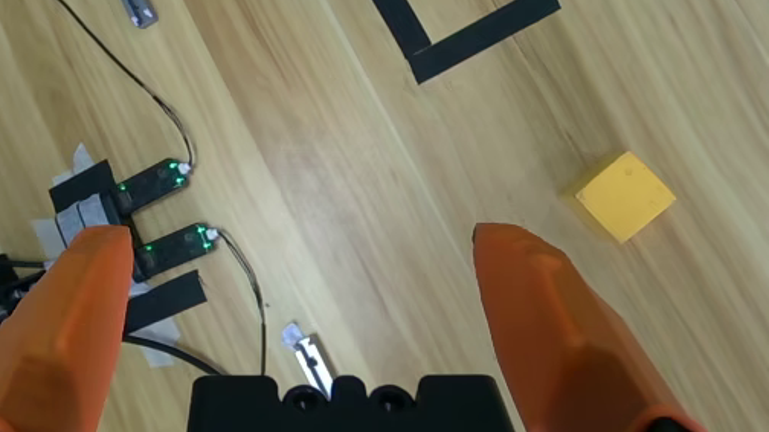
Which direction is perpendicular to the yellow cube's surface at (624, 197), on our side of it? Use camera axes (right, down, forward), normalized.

[-0.04, 0.02, -1.00]

